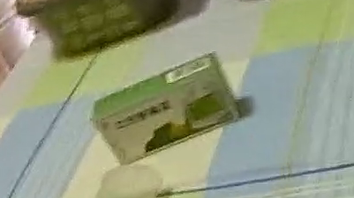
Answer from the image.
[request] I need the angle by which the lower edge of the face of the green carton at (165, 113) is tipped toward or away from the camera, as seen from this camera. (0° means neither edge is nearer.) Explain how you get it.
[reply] Normal (right, down, forward): [0.05, 0.49, -0.87]
Result: 31° away
